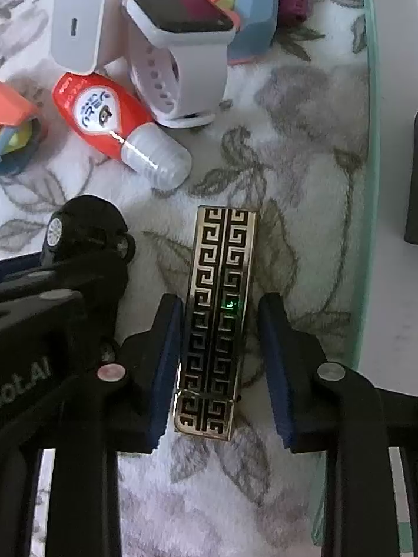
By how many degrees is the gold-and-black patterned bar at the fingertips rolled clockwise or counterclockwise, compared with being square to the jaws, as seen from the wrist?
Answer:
Clockwise by 8°.
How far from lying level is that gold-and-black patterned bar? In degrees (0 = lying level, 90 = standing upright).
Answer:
4°.
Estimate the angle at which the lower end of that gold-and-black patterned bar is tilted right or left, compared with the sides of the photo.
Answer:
Left by 7°.
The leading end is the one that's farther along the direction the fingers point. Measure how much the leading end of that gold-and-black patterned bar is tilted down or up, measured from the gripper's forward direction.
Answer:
Up by 67°.
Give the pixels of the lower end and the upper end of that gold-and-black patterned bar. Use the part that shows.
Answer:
201,437 and 231,208
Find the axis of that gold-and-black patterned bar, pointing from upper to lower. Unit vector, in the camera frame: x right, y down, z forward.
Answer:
(-0.13, 0.99, 0.05)
